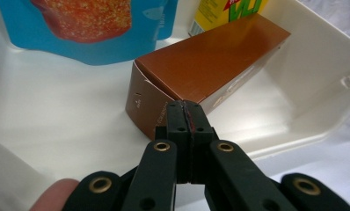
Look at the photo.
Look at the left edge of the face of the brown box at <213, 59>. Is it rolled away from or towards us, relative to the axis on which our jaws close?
Towards.

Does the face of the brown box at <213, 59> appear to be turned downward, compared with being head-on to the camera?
No.

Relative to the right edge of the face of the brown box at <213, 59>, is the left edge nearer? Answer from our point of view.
Yes.

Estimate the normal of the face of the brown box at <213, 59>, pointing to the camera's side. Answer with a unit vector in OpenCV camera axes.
x=0.26, y=-0.62, z=-0.74

